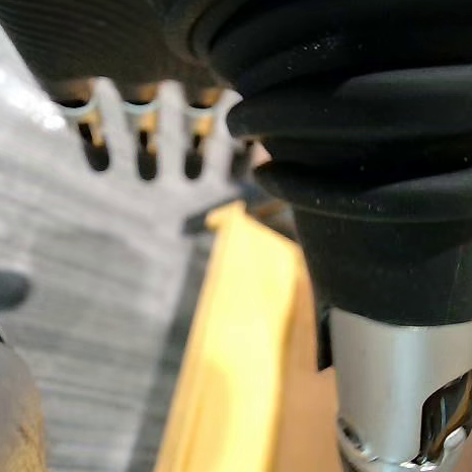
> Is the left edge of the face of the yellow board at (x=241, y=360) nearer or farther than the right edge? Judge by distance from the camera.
nearer
